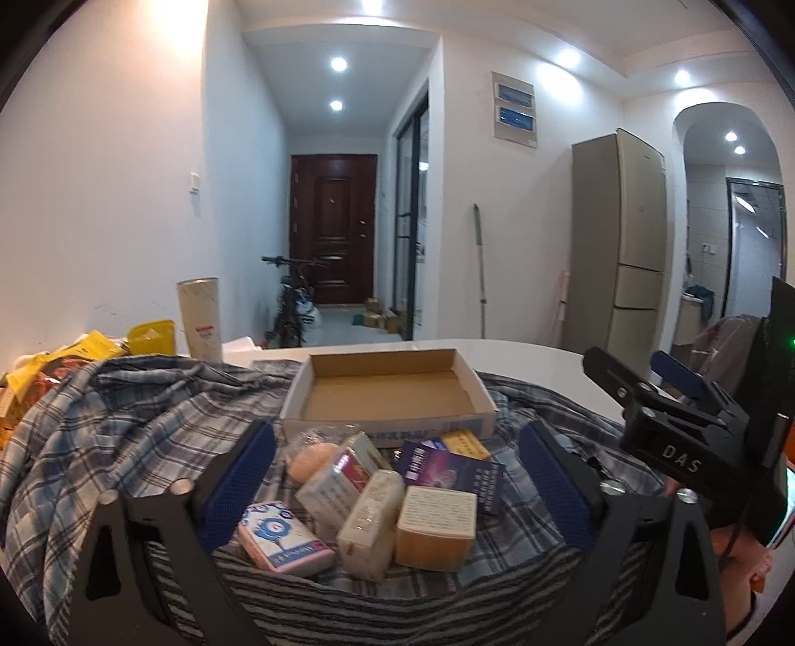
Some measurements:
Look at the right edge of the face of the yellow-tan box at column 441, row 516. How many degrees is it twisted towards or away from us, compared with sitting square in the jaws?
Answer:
0°
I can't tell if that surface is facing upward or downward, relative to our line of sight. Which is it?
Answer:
Up
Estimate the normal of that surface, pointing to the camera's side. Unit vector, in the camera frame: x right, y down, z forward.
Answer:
x=0.01, y=-0.96, z=-0.27
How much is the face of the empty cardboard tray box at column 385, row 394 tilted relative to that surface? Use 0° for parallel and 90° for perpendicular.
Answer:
2°
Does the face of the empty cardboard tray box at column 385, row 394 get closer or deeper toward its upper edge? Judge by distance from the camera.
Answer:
Deeper
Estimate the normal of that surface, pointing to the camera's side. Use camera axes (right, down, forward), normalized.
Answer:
x=-0.01, y=-0.95, z=-0.30
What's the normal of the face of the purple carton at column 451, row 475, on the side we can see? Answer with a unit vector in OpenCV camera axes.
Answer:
x=0.04, y=-0.76, z=-0.65
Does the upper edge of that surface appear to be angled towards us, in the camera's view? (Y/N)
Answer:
N
